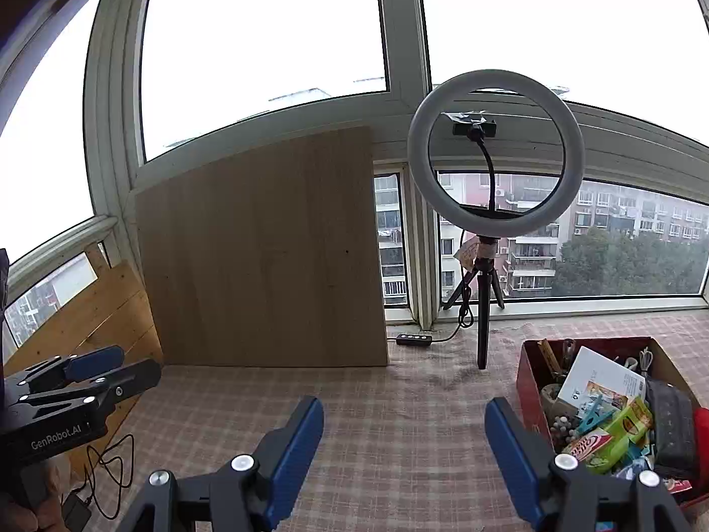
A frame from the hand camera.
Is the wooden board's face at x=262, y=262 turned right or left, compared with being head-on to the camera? left
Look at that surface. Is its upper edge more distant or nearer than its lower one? nearer
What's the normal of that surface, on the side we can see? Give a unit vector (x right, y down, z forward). (-0.20, 0.17, -0.97)
